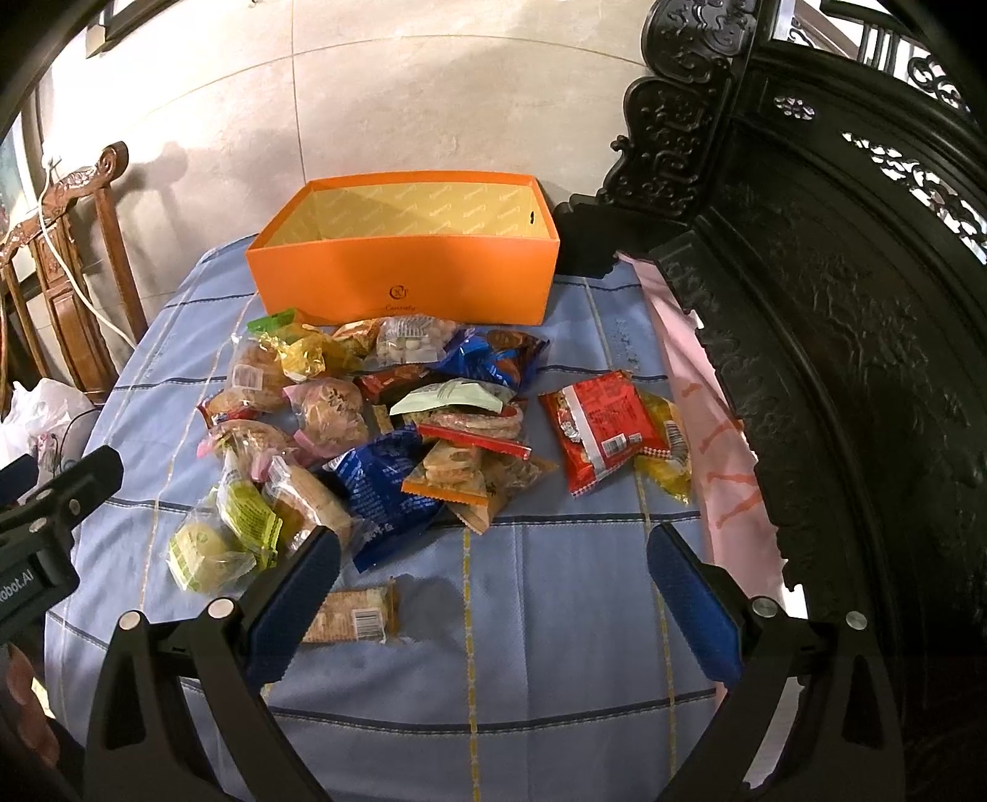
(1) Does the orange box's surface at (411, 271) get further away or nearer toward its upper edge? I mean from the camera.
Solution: Nearer.
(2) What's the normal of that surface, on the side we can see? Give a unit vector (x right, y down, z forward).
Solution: [0.04, 0.80, -0.60]
